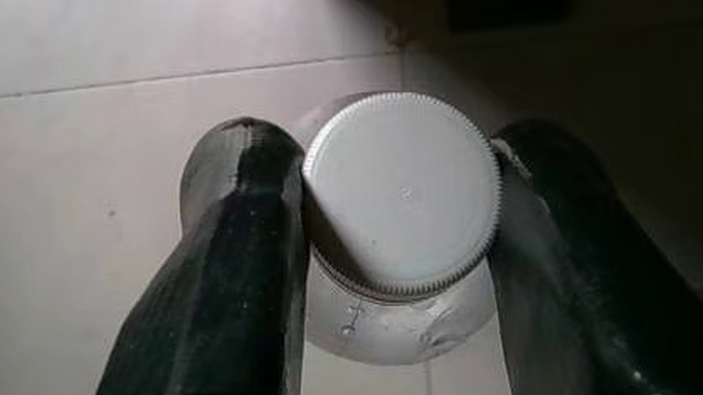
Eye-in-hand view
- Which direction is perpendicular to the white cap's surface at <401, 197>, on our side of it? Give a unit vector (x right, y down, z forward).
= (-0.03, -0.20, -0.98)
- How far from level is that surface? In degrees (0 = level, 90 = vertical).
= 20°
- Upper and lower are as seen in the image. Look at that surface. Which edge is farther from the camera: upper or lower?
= the upper edge
